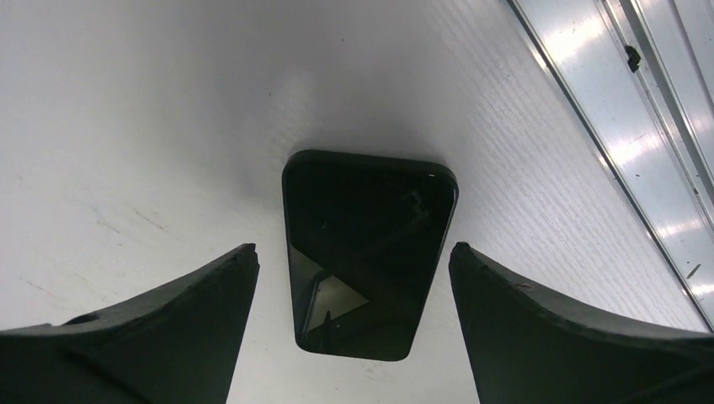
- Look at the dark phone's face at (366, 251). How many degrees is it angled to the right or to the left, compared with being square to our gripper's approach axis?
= left by 4 degrees
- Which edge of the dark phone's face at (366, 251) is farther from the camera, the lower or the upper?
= lower
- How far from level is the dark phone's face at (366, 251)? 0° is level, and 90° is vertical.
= 0 degrees
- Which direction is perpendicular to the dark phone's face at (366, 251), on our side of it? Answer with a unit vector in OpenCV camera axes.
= x=-0.07, y=0.61, z=-0.79
